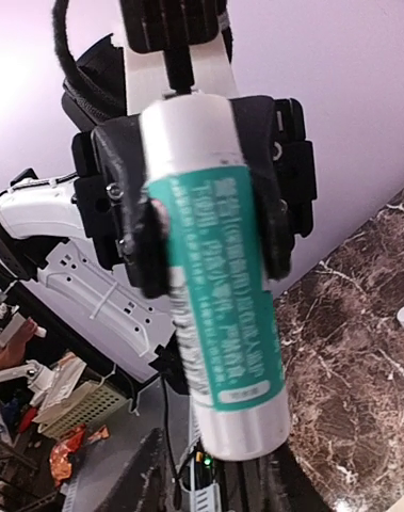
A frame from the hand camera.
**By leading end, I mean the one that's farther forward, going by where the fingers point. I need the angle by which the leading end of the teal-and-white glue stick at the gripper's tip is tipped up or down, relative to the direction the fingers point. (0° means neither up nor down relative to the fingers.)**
Up by 71 degrees.

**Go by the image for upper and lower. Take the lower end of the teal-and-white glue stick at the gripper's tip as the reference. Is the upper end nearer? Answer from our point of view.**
Yes.

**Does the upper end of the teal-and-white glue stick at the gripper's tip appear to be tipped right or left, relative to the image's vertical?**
Left.

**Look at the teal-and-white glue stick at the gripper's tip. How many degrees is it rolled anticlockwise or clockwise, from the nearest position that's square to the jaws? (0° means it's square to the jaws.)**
Anticlockwise by 10 degrees.

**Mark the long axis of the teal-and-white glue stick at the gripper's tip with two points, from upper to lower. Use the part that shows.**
<185, 95> and <250, 458>

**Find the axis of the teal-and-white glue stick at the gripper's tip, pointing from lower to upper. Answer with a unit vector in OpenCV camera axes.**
(-0.18, -0.98, -0.11)

